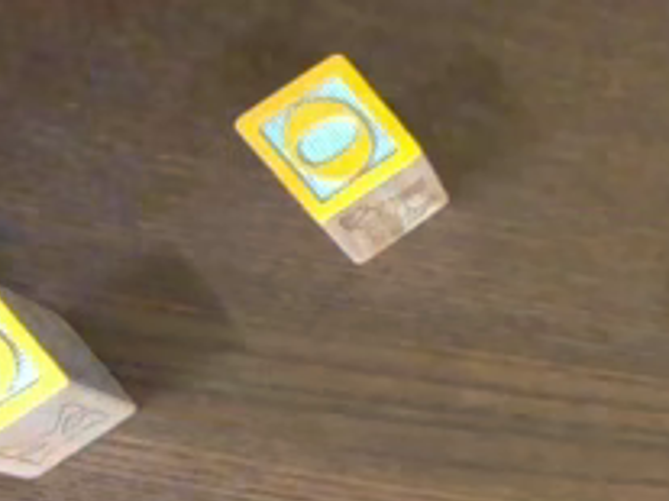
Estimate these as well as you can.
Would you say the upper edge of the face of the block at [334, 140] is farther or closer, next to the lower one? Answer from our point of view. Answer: Farther.
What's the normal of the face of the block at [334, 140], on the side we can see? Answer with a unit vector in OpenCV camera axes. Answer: [-0.27, -0.27, -0.92]
